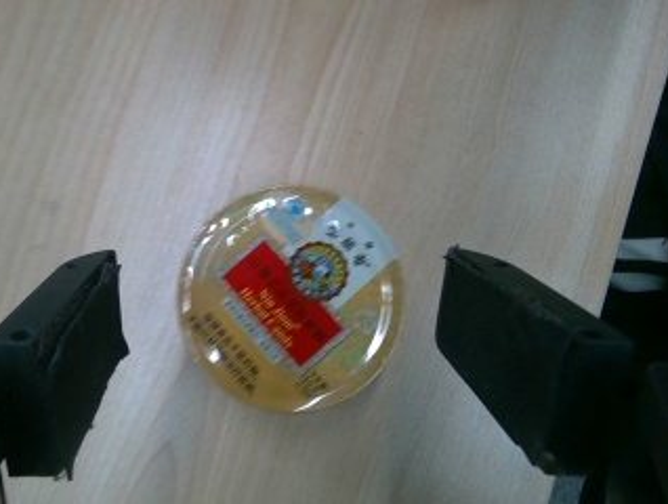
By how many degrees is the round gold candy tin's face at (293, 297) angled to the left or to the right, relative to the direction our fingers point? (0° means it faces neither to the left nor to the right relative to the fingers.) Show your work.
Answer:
Normal (right, down, forward): x=0.18, y=-0.09, z=-0.98
Fingers: x=-0.20, y=-0.32, z=0.93
Result: 2° left
